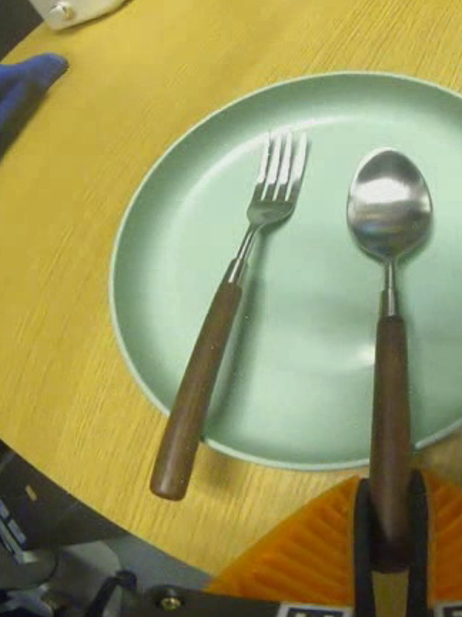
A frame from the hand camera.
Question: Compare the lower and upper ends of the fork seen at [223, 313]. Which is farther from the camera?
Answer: the upper end

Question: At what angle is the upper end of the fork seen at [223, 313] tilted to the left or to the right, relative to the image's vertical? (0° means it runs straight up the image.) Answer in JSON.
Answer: {"direction": "right", "degrees": 21}

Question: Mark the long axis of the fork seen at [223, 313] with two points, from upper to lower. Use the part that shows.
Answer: [304, 133] and [163, 498]

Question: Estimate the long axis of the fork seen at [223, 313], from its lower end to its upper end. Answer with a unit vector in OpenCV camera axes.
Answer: (0.29, -0.86, 0.43)

